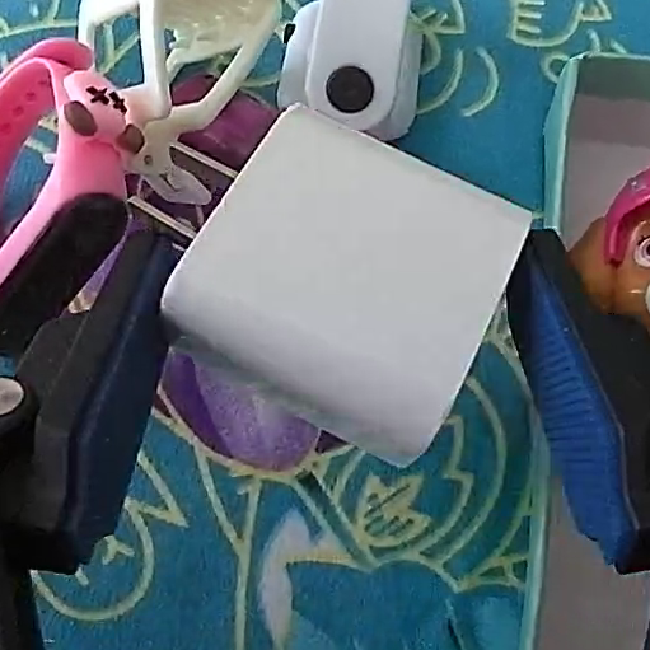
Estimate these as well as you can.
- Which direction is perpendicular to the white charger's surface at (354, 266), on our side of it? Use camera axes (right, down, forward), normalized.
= x=0.04, y=-0.31, z=-0.95
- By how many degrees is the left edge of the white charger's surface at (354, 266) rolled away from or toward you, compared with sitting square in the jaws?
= 3° toward.
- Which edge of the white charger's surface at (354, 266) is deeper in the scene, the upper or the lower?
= Upper.
